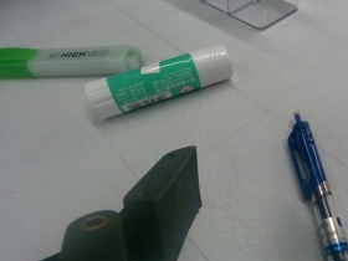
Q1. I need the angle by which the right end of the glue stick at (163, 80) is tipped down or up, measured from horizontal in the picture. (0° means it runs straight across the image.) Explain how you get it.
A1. Ends: right (229, 58); left (90, 104)
Result: 18 degrees up

